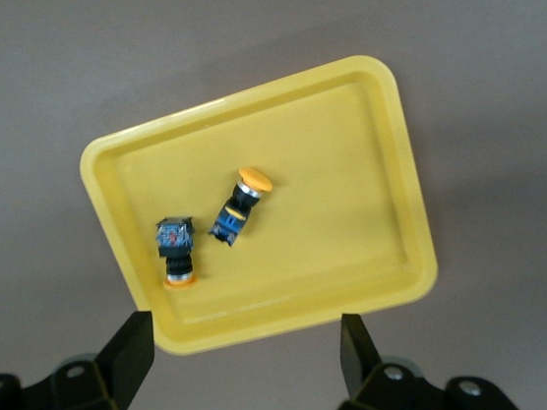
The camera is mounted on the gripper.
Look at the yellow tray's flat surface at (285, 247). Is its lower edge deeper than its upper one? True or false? True
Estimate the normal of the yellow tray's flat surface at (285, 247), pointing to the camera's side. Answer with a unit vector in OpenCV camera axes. x=-0.07, y=0.29, z=-0.96
